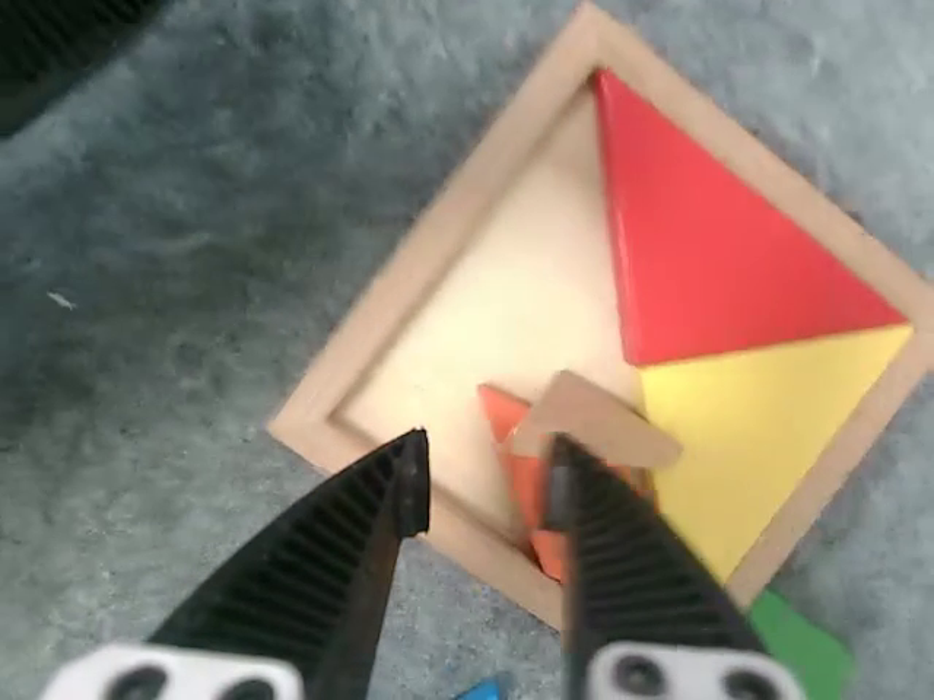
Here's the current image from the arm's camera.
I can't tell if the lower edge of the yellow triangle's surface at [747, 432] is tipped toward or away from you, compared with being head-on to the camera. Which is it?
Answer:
Away
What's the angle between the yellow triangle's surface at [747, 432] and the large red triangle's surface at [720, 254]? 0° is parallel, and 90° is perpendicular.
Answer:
1°
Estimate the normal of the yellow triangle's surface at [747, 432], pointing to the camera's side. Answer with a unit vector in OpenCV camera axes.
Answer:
[0.07, 0.08, -0.99]
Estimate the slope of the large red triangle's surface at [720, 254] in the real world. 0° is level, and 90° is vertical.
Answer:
2°
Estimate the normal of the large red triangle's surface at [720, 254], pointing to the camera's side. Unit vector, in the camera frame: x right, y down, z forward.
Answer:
[0.06, 0.08, -1.00]
